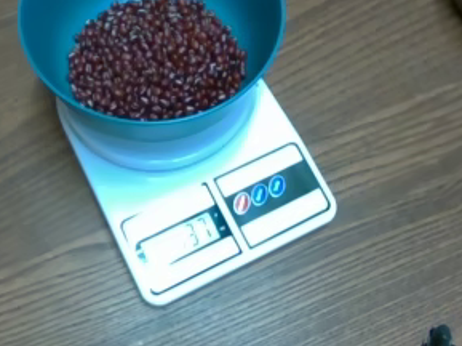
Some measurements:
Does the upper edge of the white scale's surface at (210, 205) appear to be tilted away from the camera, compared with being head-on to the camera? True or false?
True.

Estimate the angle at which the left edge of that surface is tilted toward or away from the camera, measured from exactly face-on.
7° toward the camera.

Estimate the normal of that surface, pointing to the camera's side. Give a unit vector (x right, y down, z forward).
(0.15, -0.30, -0.94)

